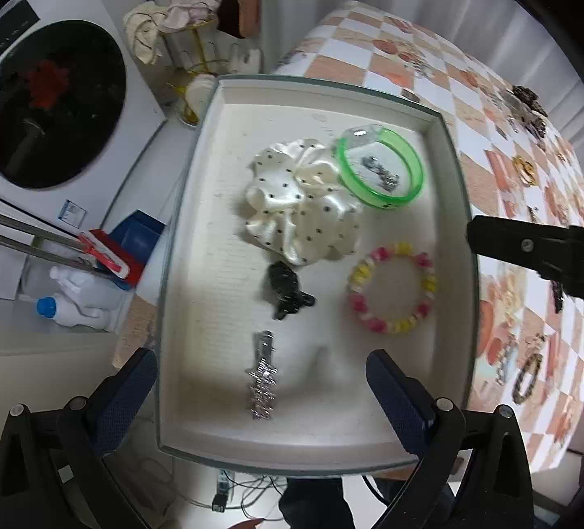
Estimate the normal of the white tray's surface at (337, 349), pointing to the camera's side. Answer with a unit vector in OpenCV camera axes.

(0.06, -0.20, -0.98)

